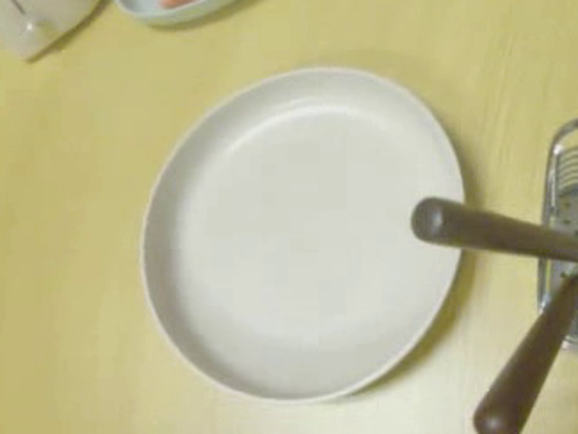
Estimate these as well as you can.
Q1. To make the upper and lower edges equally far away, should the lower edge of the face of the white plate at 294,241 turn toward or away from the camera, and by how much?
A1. Turn it 17° away from the camera.

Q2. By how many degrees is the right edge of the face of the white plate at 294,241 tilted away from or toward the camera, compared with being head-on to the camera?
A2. 23° toward.

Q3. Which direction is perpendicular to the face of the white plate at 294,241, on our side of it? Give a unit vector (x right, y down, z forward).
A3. [-0.37, -0.31, -0.87]

